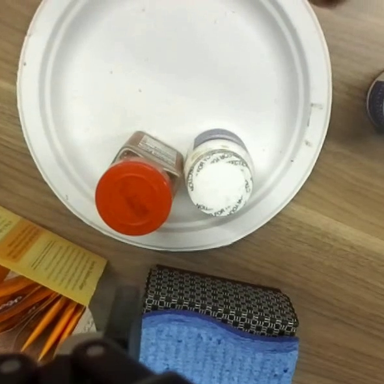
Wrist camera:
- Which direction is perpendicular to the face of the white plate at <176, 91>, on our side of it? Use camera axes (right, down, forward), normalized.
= x=-0.01, y=0.24, z=-0.97
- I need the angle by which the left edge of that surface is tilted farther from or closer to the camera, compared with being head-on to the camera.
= Farther by 3 deg.
